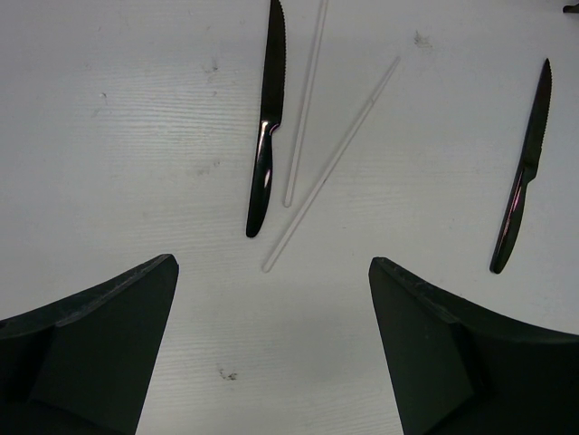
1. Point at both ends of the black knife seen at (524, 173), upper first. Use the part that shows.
(555, 59) and (498, 273)
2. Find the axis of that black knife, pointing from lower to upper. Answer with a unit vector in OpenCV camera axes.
[0.25, -0.97, 0.01]
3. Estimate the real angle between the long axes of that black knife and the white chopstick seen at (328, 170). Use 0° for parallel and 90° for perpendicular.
18°
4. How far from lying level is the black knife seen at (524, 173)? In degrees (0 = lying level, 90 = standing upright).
0°
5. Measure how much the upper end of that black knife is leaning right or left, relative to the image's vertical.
15° right
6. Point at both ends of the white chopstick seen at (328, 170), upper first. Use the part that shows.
(399, 57) and (264, 272)
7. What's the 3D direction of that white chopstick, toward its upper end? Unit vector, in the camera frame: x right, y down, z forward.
[0.53, -0.84, 0.07]
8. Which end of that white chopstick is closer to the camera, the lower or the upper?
Lower
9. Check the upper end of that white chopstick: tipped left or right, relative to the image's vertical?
Right
